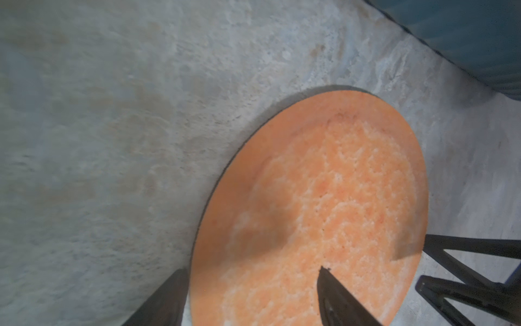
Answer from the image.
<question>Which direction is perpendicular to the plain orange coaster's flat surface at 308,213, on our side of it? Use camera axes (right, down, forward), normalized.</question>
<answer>(0.41, 0.13, -0.90)</answer>
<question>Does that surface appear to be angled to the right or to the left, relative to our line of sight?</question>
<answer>To the right.</answer>
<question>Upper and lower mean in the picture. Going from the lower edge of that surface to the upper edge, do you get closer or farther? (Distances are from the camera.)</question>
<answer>Closer.</answer>
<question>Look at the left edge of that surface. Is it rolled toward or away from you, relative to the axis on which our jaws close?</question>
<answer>Toward me.</answer>
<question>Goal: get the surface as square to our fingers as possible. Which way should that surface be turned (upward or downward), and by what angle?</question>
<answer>Turn it downward by 17 deg.</answer>
